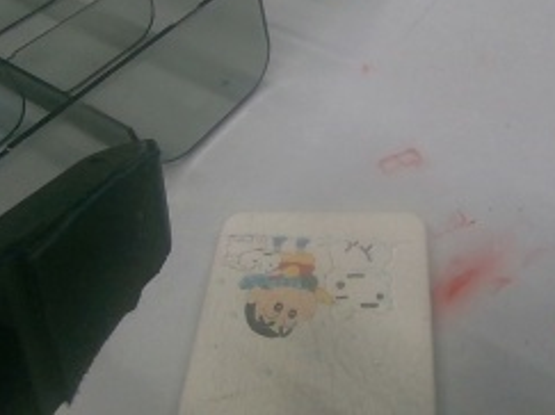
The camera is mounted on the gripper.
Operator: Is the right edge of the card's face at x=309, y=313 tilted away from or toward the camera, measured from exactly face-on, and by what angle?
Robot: 8° toward the camera
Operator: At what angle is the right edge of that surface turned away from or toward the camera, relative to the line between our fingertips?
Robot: 2° toward the camera
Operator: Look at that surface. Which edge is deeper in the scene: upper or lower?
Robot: The upper edge
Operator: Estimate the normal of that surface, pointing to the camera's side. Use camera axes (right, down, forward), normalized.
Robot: x=-0.17, y=-0.54, z=-0.82
